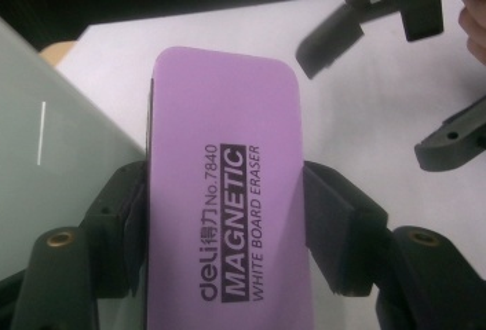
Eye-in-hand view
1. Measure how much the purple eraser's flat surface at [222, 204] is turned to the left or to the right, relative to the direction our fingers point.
To the right by 13 degrees
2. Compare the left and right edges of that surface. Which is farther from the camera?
The right edge
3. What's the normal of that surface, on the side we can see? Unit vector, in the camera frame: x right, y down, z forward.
[0.35, -0.16, -0.92]
